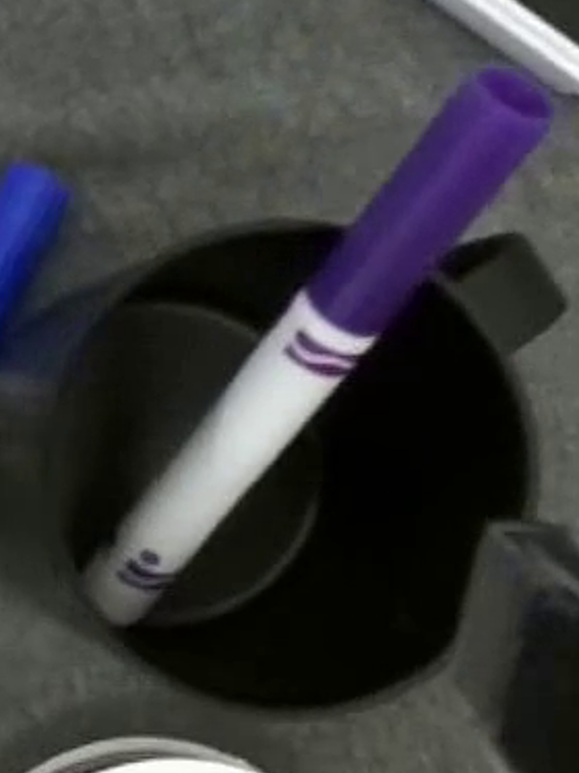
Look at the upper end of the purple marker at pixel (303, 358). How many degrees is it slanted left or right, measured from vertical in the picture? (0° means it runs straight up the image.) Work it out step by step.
Ends: upper (528, 78); lower (99, 613)
Result: right by 39 degrees
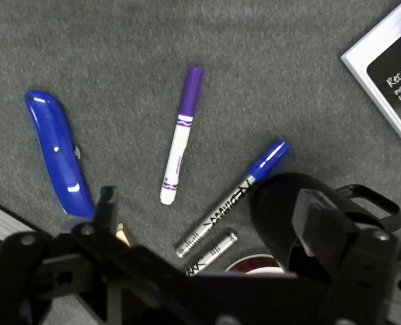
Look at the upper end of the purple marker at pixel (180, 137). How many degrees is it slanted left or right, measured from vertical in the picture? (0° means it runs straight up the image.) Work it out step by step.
Ends: upper (196, 66); lower (165, 204)
Result: right by 13 degrees
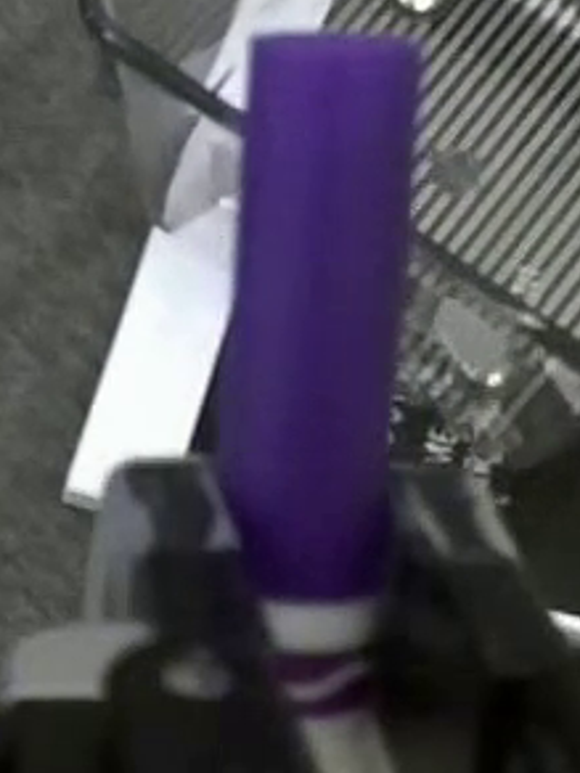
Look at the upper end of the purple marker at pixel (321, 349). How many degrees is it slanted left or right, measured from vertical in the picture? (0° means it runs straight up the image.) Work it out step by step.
Ends: upper (339, 35); lower (303, 659)
Result: right by 3 degrees
